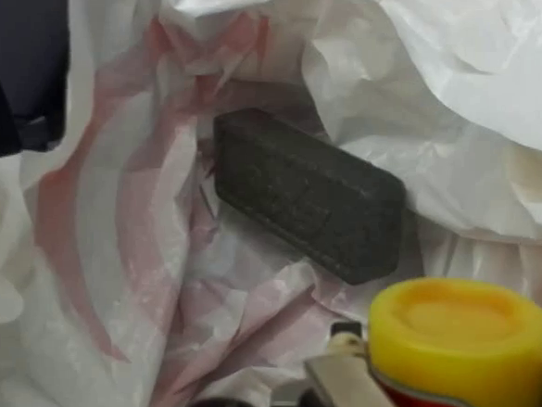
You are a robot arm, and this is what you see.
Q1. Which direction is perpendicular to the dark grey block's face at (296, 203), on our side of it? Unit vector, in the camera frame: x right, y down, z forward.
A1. x=-0.77, y=0.12, z=-0.63

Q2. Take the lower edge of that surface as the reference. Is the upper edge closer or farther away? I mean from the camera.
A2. Closer.

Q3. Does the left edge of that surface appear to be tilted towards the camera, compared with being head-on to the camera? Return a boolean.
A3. False

